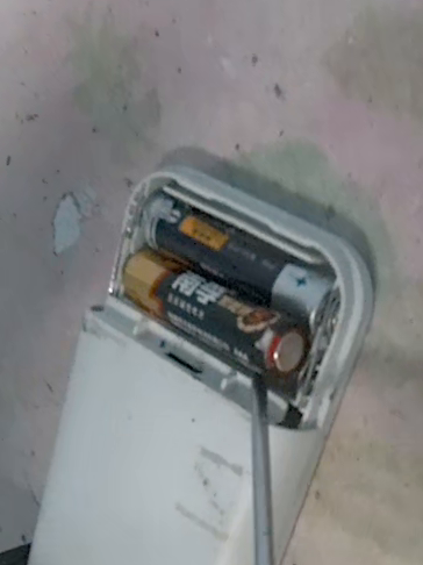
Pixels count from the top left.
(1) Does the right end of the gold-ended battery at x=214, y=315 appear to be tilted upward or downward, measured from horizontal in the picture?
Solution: Down.
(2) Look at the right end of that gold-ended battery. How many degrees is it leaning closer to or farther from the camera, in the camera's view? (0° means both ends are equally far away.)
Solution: 35° closer.
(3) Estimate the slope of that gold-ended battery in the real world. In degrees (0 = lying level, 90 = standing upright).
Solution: 2°.
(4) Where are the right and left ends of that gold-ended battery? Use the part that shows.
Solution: x=303, y=365 and x=123, y=265
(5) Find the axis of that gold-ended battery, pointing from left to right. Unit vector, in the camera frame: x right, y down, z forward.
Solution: x=0.74, y=0.35, z=-0.58
